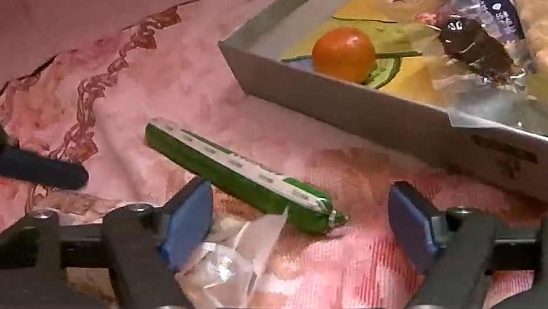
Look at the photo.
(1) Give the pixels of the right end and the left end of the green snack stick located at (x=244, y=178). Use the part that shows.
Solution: (x=345, y=225) and (x=145, y=127)
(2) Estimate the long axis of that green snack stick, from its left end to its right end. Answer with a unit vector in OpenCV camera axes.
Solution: [0.70, 0.28, -0.66]
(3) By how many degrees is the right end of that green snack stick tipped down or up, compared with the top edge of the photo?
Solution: Down by 26°.
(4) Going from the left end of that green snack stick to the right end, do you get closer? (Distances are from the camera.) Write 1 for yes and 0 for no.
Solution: 1
